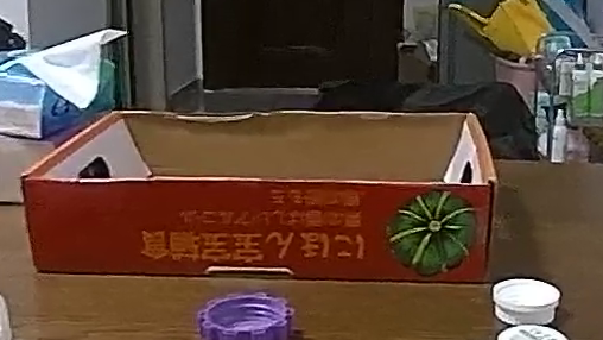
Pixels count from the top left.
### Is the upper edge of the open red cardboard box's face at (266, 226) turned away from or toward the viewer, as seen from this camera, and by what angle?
22° toward the viewer

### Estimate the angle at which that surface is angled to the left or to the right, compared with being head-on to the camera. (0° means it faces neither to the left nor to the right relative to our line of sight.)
9° to the left

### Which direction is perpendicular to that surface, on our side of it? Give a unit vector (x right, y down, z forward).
[-0.11, 0.31, -0.94]

